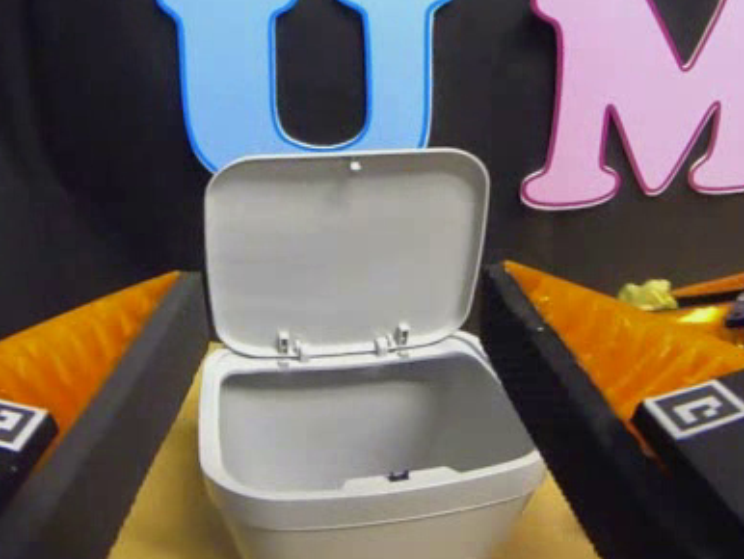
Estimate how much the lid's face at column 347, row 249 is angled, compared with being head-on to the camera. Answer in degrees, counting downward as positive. 30
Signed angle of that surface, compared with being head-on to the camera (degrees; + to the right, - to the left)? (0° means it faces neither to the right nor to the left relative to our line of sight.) 16
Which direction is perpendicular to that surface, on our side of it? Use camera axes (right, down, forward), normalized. [0.28, 0.53, -0.80]
